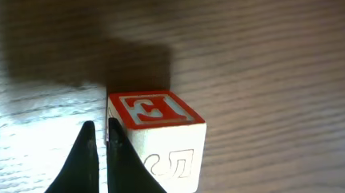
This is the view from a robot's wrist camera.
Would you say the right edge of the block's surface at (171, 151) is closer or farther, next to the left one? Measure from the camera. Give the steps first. Normal (right, down, forward): (0.45, 0.38, -0.81)
Result: Farther.
